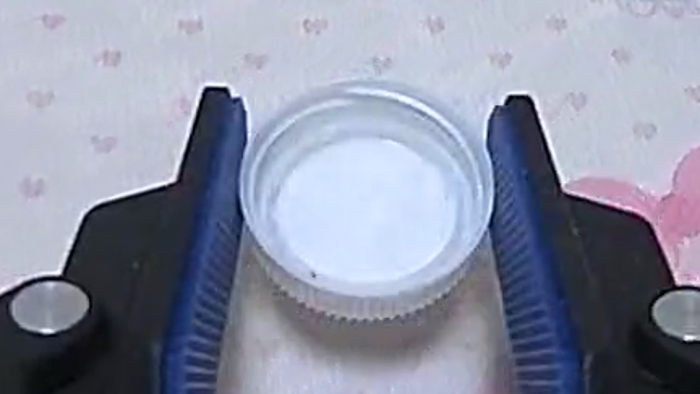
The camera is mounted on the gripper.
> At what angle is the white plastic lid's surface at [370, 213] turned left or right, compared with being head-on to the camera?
1 degree left.
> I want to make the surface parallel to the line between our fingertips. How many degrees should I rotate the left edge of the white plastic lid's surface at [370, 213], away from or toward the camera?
Turn it 2 degrees toward the camera.
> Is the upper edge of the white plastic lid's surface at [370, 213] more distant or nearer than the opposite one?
More distant.
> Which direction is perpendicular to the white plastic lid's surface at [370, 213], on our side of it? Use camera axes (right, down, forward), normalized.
[-0.03, -0.44, -0.90]
